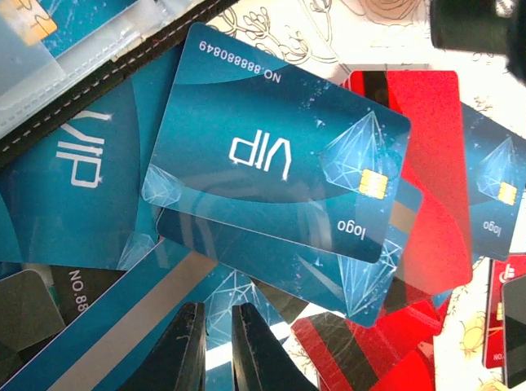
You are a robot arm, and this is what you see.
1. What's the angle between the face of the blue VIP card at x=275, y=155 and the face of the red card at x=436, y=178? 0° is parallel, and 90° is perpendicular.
3°.
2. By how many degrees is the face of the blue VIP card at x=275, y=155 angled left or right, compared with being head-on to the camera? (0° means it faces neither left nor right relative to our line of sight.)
Right by 27°.
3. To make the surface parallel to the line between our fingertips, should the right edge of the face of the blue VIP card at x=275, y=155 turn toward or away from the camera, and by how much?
Turn it toward the camera by 18°.
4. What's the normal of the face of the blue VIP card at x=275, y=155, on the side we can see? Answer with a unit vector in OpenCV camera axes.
[0.42, 0.02, -0.91]
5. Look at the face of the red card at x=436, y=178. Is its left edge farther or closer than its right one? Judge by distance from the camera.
Closer.
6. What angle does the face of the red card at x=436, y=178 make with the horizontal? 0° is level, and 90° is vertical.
2°.
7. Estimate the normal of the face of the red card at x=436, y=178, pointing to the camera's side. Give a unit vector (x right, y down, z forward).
[0.47, 0.03, -0.88]
